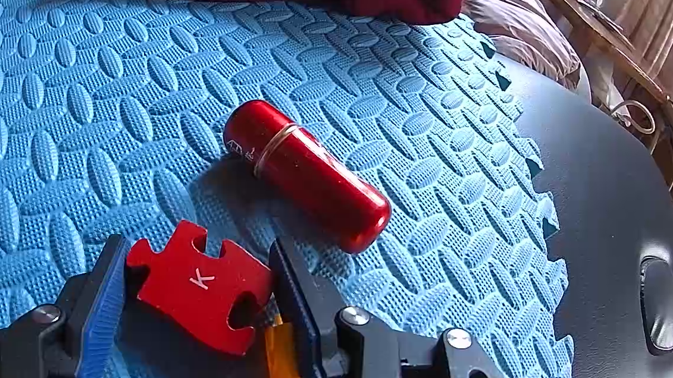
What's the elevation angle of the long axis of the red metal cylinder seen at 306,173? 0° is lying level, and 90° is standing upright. 3 deg
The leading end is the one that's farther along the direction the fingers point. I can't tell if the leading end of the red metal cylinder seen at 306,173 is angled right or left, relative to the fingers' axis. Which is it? Left
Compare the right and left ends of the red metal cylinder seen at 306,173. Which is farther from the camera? Left
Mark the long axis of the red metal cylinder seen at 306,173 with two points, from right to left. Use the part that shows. 378,236 and 232,112
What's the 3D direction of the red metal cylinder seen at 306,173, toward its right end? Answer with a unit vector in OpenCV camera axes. (0.76, 0.64, -0.07)
